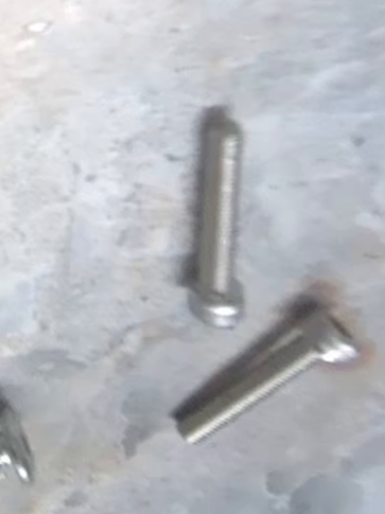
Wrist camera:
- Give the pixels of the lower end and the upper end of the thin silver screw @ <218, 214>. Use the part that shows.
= <213, 326> and <222, 107>
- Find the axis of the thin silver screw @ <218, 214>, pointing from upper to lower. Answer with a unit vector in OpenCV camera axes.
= (-0.09, 0.76, 0.64)
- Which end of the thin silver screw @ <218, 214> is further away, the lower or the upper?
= the lower end
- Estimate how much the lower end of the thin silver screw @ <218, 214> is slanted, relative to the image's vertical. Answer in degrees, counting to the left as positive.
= 3
